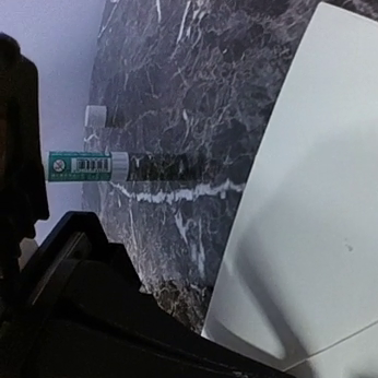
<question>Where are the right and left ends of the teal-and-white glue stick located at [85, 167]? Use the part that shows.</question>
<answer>[128, 167] and [42, 168]</answer>
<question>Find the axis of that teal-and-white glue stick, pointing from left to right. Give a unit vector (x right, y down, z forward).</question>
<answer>x=0.91, y=-0.01, z=0.41</answer>
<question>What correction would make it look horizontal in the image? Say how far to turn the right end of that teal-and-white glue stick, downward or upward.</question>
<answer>0 deg</answer>
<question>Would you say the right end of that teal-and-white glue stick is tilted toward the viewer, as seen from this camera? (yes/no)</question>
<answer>No</answer>
